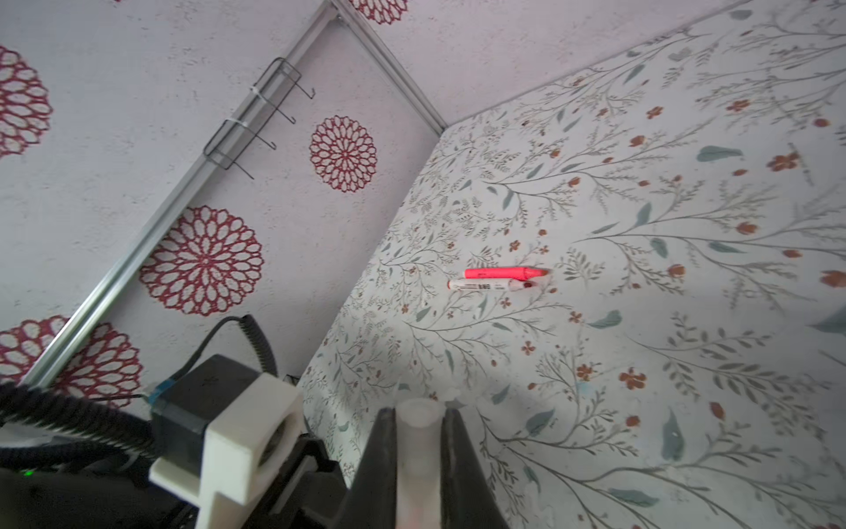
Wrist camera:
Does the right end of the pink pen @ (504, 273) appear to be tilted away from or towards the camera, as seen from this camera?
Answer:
towards
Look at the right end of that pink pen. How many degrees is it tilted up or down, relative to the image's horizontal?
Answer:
1 degree up
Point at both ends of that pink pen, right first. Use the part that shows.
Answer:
(547, 272) and (464, 273)
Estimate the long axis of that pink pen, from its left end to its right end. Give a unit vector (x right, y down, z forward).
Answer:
x=0.66, y=-0.03, z=-0.75
